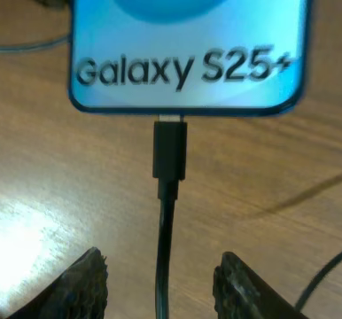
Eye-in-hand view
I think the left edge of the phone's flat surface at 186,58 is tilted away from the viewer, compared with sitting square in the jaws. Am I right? Yep
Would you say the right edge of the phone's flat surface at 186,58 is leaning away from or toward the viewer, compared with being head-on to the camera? Toward
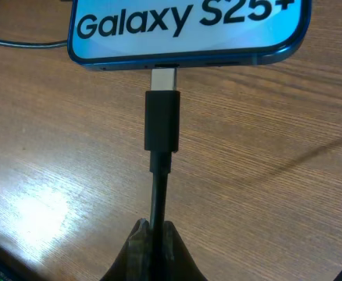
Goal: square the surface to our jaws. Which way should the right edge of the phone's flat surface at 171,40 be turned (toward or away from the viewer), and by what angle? Turn it away from the viewer by 21°
